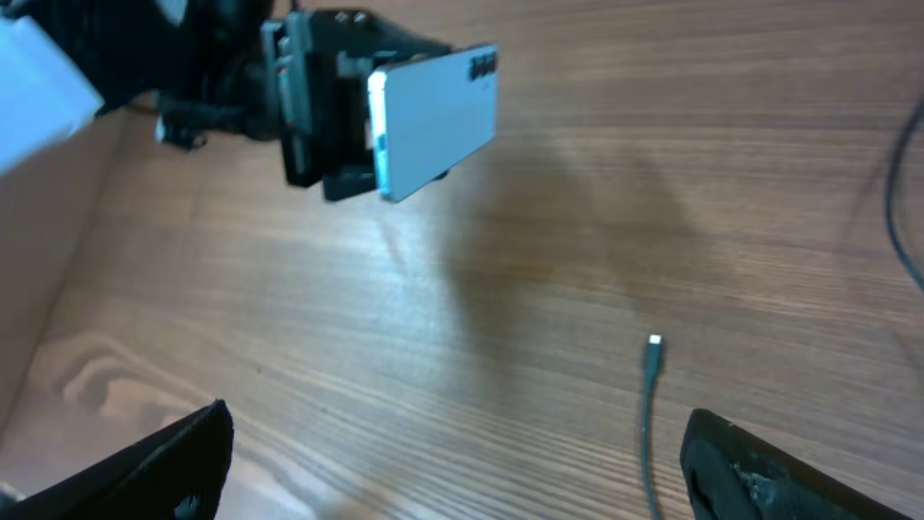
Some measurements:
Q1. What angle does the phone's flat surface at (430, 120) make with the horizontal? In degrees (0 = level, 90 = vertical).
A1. 88°

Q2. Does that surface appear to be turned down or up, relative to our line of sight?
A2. down

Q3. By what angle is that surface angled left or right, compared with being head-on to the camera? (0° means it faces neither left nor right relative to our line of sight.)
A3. right by 59°

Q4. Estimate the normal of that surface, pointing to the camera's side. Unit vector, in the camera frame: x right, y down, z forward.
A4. x=0.89, y=0.21, z=-0.41

